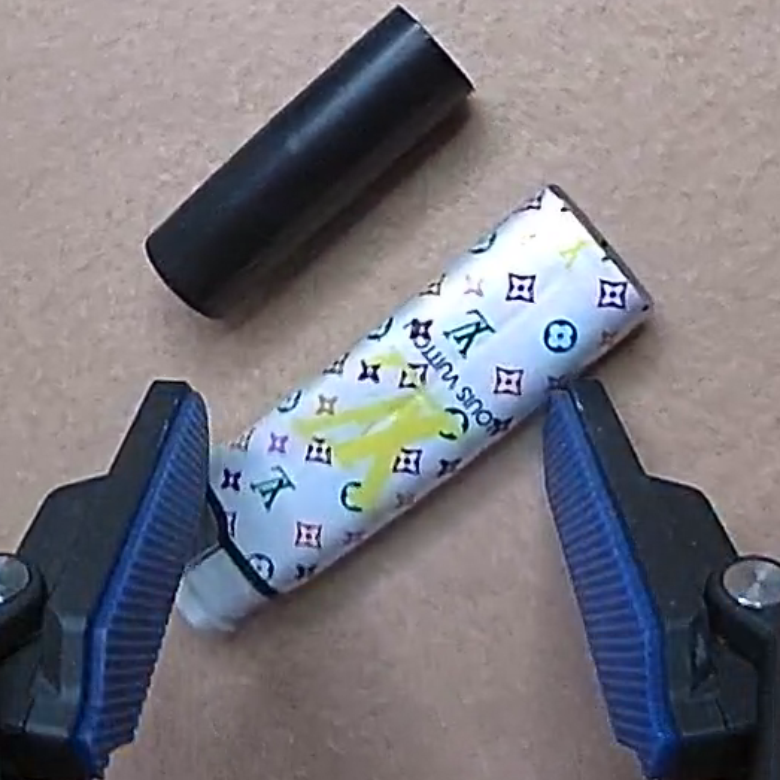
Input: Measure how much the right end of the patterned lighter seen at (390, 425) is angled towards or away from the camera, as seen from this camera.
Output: 15° towards the camera
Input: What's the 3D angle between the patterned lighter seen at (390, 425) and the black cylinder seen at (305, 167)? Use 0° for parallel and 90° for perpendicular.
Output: 1°
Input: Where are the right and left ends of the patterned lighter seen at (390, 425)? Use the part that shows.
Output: (602, 237) and (170, 600)
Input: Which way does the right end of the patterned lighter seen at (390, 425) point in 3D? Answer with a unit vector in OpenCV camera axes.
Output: (0.74, -0.64, -0.21)
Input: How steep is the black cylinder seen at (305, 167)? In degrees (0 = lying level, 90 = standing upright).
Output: 1°
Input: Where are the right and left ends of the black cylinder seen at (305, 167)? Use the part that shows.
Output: (440, 45) and (171, 289)
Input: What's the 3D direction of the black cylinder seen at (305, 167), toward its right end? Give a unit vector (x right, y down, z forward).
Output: (0.75, -0.63, -0.22)
